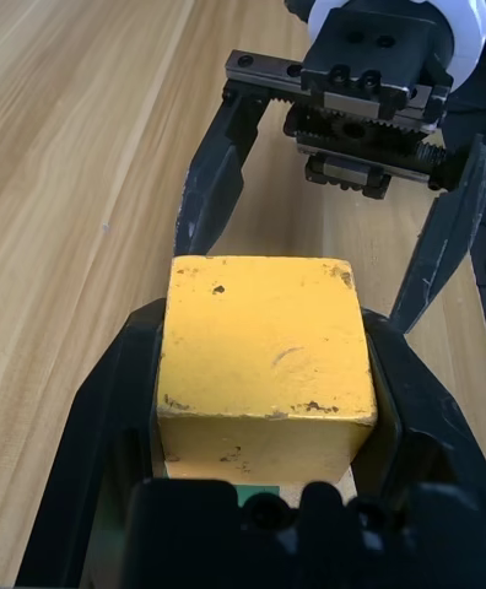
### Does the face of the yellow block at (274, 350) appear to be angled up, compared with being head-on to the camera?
Yes

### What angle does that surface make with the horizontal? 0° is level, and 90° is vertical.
2 deg

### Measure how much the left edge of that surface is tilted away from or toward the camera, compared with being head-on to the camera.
Toward the camera by 5 deg

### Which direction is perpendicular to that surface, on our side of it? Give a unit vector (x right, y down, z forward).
[0.02, -0.62, -0.78]

